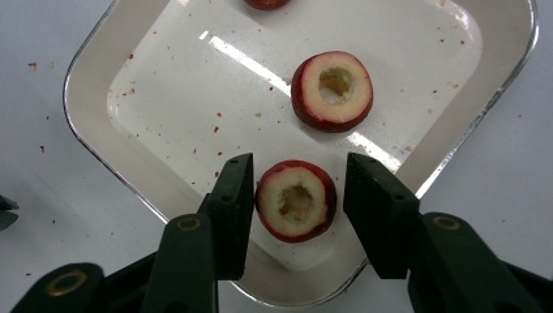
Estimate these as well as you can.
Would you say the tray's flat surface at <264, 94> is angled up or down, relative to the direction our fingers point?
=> Up.
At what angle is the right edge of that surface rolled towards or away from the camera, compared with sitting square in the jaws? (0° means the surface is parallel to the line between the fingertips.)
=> Towards by 10 degrees.
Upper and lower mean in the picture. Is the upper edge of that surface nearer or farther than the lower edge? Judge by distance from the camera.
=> Farther.
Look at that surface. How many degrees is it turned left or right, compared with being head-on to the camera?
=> Left by 13 degrees.
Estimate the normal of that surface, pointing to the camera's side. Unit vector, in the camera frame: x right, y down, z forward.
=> [-0.17, -0.08, -0.98]
